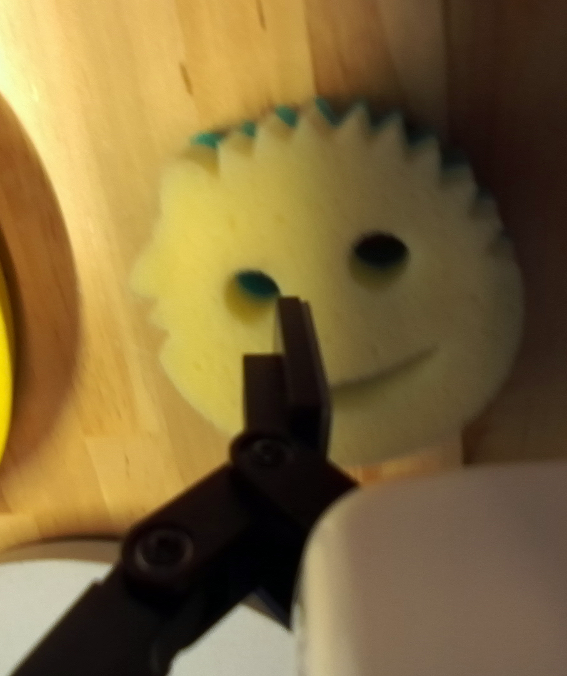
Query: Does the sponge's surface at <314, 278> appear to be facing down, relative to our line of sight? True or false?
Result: True
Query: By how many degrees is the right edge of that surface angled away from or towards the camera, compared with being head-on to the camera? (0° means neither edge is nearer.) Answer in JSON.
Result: {"direction": "towards", "degrees": 3}
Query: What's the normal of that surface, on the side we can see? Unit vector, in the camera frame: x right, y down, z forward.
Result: x=-0.09, y=0.45, z=-0.89
